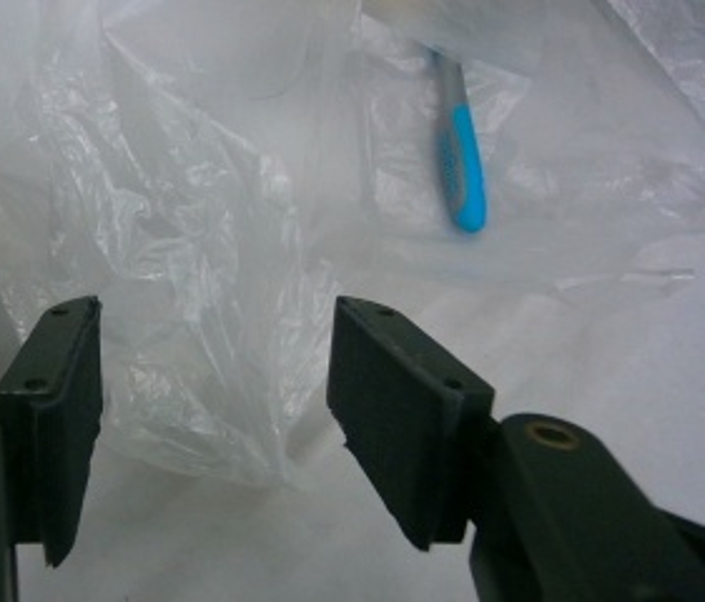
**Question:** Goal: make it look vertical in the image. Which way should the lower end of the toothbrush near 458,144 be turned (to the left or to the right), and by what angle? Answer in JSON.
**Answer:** {"turn": "left", "degrees": 7}

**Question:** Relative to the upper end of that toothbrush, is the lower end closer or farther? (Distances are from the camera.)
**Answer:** closer

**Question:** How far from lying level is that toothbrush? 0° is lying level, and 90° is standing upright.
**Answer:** 3°

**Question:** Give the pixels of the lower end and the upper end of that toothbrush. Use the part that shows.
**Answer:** 469,232 and 446,50

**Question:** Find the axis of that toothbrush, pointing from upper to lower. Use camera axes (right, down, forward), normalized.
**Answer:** x=-0.01, y=0.84, z=-0.55

